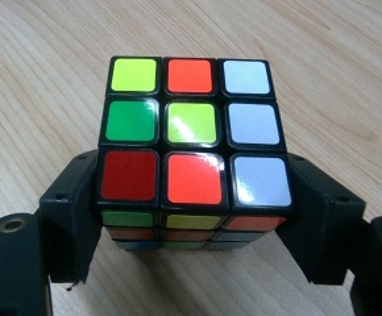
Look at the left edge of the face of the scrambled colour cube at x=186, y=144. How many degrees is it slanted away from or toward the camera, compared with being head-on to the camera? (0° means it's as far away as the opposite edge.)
toward the camera by 8°
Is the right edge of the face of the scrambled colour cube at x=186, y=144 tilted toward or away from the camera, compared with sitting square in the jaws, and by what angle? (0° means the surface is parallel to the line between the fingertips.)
away from the camera by 1°
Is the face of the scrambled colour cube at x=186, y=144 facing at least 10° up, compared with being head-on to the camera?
yep
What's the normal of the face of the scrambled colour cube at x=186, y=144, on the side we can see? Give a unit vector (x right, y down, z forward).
(0.13, -0.42, -0.90)
